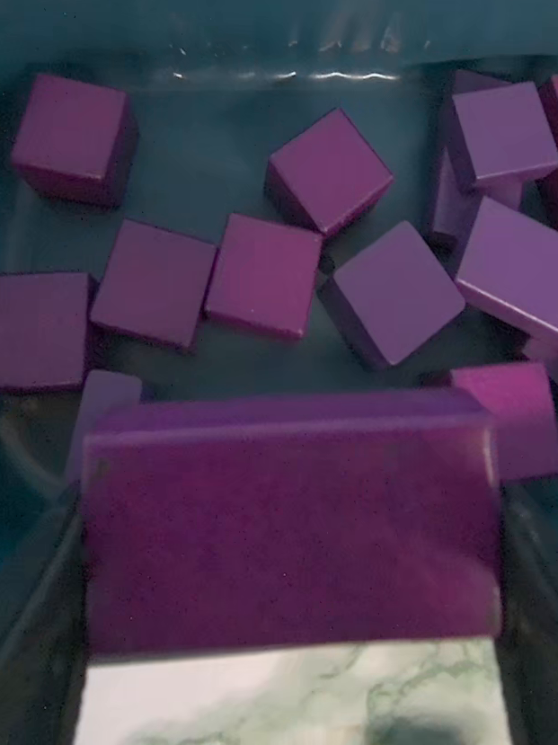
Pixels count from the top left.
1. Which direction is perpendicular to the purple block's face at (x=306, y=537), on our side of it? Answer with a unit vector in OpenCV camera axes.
x=0.02, y=0.20, z=-0.98
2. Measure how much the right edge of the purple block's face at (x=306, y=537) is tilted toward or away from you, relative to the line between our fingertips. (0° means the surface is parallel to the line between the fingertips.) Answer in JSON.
{"direction": "away", "degrees": 2}
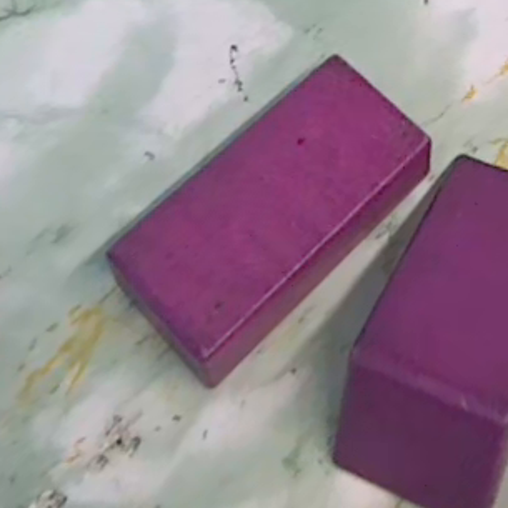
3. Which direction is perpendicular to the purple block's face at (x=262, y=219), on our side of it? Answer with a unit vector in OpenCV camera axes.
x=-0.10, y=-0.44, z=-0.89
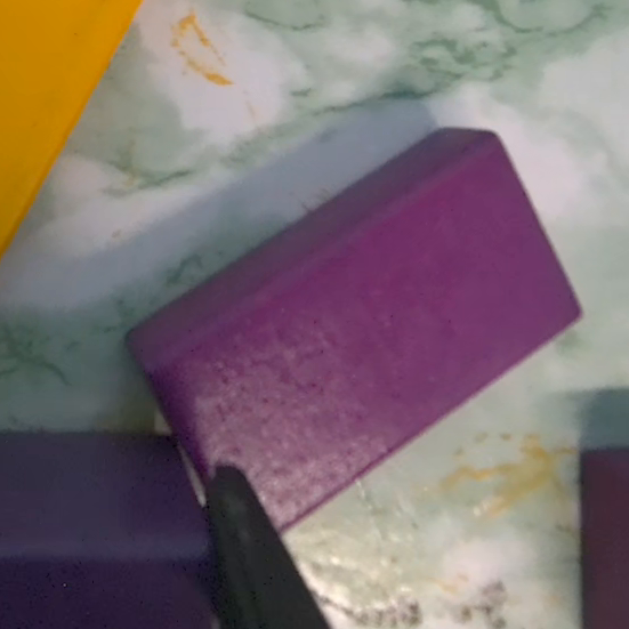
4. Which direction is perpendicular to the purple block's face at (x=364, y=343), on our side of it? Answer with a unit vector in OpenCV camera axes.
x=0.45, y=0.23, z=-0.86
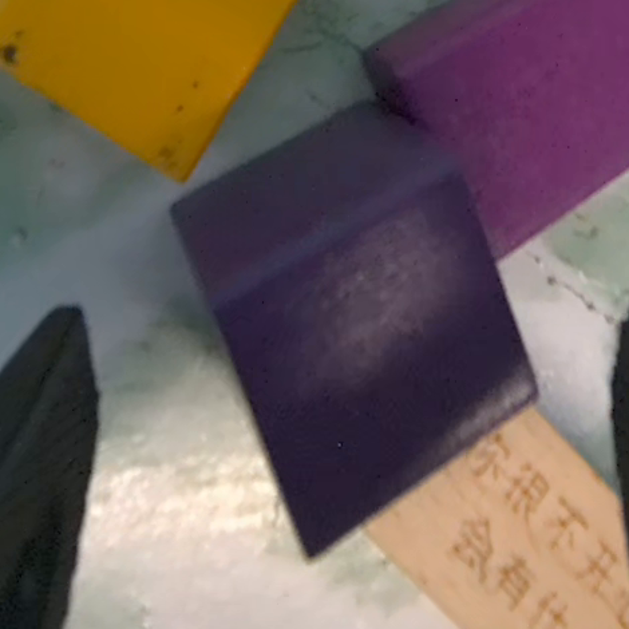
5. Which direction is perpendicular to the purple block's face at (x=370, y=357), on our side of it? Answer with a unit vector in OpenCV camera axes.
x=0.30, y=0.39, z=-0.87
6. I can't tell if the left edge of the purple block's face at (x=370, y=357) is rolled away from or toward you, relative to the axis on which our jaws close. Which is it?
Toward.
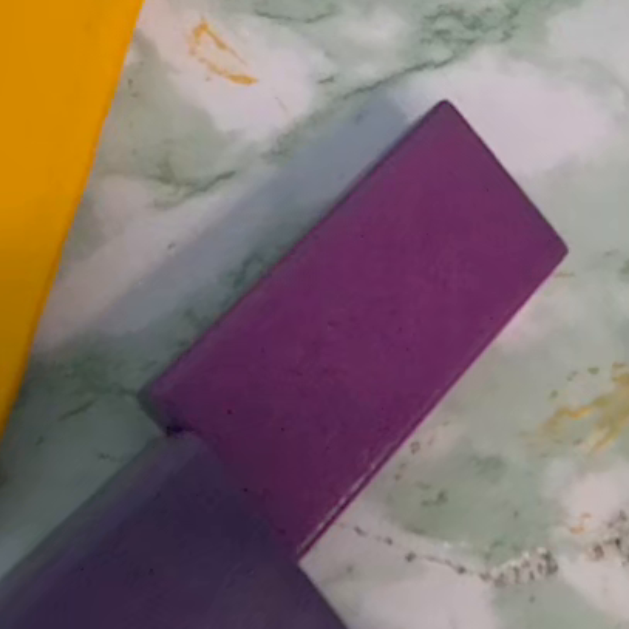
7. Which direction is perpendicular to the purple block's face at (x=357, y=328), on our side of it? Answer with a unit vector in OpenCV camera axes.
x=0.32, y=-0.12, z=-0.94
